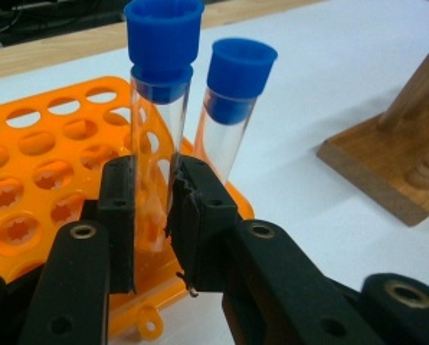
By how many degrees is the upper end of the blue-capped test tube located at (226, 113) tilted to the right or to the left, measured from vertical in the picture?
15° right.
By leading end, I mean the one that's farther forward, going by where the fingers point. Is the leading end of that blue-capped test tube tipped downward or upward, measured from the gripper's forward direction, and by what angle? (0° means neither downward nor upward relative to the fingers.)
56° down.
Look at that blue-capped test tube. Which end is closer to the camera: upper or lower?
Upper.
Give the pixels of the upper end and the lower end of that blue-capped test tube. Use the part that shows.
(246, 39) and (208, 179)
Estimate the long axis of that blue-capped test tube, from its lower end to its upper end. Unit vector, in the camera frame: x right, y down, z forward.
(0.18, -0.63, -0.76)
